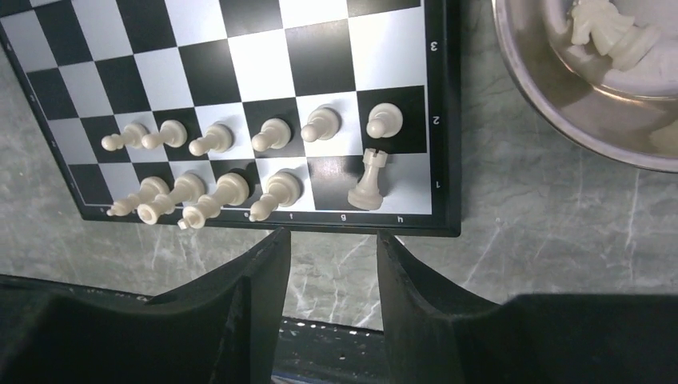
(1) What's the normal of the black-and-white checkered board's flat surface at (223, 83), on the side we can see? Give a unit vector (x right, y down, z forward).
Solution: [-0.31, 0.40, -0.86]
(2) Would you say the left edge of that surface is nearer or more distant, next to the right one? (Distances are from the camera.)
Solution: More distant.
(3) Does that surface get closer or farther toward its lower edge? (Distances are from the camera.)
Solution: Farther.
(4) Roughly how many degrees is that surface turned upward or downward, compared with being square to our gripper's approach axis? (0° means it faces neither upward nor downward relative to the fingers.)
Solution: 25° upward.
